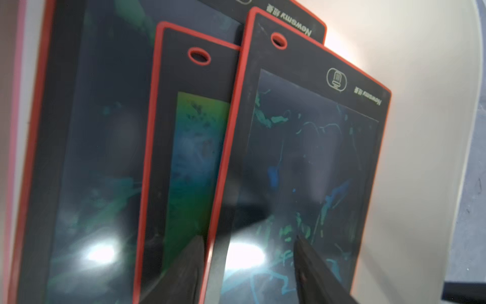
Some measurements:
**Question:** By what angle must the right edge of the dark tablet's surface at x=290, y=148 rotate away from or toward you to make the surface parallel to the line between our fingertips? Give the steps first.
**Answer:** Normal (right, down, forward): [0.35, 0.18, -0.92]
Line between the fingertips: [1.00, 0.00, -0.01]
Result: Turn it toward me by 21°.

